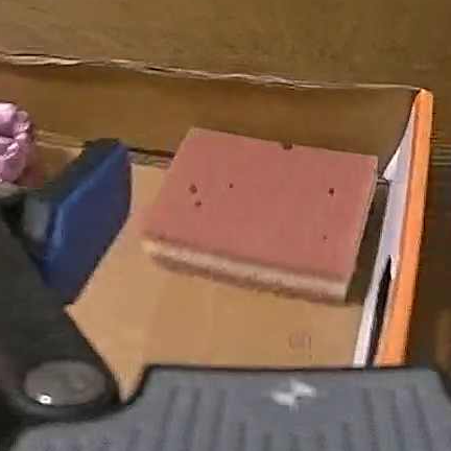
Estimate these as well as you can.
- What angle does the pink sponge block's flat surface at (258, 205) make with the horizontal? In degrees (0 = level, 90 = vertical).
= 3°
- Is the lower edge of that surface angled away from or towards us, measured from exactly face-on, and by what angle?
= 36° towards
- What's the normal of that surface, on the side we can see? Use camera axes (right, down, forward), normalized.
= [-0.13, -0.57, -0.81]
